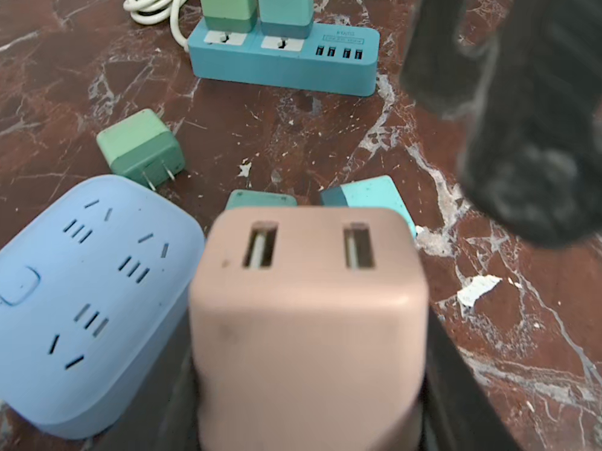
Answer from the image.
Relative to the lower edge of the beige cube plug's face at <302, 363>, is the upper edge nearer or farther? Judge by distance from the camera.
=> Nearer.
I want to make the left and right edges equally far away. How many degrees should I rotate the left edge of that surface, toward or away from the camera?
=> Turn it 3 deg toward the camera.
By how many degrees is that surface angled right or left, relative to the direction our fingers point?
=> 1 deg left.
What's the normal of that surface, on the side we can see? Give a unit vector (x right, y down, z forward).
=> x=-0.05, y=0.45, z=-0.89
